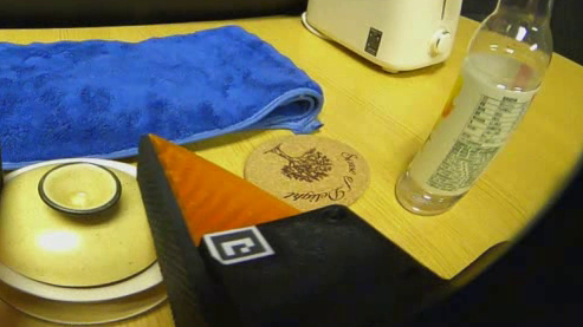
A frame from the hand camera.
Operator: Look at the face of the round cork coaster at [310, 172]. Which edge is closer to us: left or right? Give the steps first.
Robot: Normal (right, down, forward): x=0.25, y=-0.72, z=-0.65
Result: the left edge
